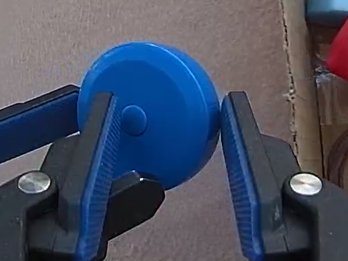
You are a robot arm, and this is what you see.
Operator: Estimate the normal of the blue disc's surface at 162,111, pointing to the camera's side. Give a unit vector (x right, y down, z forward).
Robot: x=-0.38, y=0.16, z=-0.91
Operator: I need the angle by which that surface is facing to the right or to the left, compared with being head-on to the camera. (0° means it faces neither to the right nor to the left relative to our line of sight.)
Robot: 24 degrees left
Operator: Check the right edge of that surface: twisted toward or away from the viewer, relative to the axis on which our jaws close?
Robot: toward
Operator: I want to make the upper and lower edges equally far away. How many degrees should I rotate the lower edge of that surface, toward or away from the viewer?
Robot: turn it 7 degrees toward the viewer
